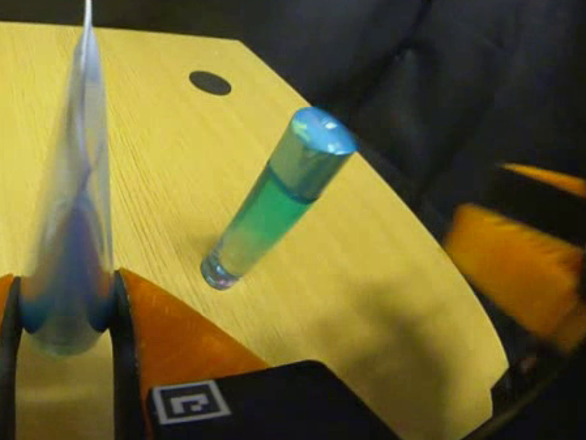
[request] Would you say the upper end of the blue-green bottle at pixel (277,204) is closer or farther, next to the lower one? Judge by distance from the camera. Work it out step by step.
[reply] Ends: upper (334,117); lower (211,286)
Axis, lower to upper (right, down, forward): x=0.44, y=-0.60, z=-0.67
Result: closer
